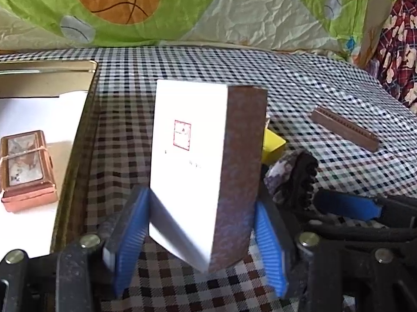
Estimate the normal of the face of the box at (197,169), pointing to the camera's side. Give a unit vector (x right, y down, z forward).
(-0.62, 0.13, -0.77)
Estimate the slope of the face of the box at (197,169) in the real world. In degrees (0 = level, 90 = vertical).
74 degrees
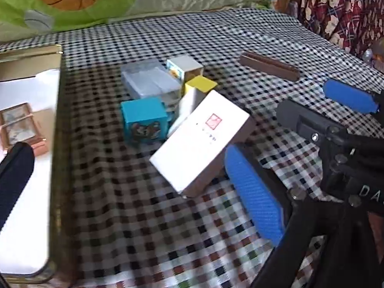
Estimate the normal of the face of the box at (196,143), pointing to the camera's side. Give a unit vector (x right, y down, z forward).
(-0.38, -0.26, -0.89)
